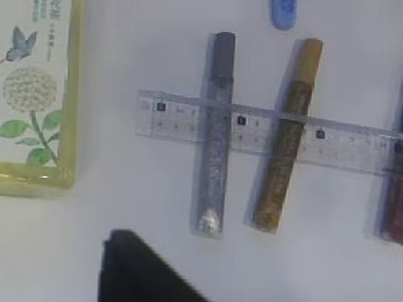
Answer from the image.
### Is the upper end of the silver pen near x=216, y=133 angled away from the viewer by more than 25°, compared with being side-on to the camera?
nope

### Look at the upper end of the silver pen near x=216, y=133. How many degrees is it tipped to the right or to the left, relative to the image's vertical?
to the right by 4°

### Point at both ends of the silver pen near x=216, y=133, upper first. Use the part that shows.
x=224, y=32 and x=209, y=235

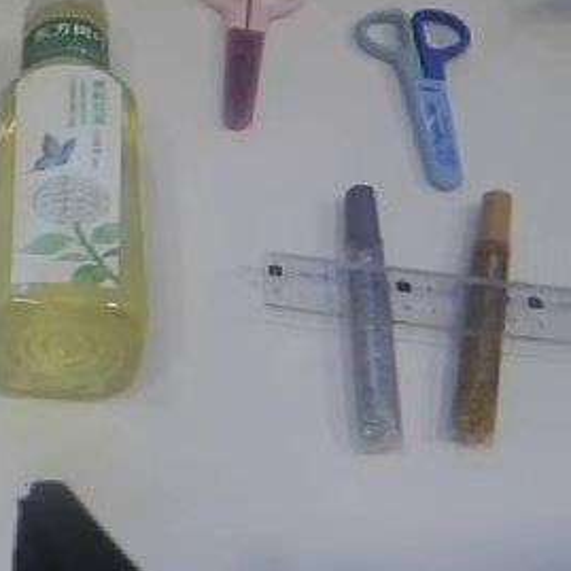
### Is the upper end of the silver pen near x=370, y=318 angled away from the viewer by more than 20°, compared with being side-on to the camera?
yep

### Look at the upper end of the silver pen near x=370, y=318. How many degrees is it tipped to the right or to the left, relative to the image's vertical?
to the left by 5°

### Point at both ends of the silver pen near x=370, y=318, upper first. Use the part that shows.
x=358, y=185 and x=383, y=453

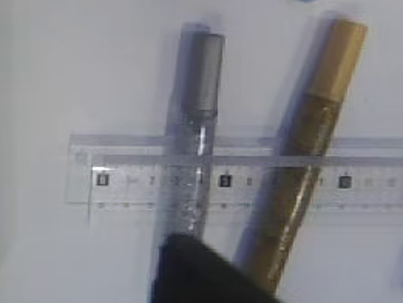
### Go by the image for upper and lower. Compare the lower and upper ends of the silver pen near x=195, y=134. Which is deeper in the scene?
the lower end

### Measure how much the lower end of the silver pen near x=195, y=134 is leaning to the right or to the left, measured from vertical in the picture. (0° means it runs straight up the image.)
to the left by 7°

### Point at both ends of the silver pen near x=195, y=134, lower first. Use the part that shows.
x=183, y=237 and x=208, y=33

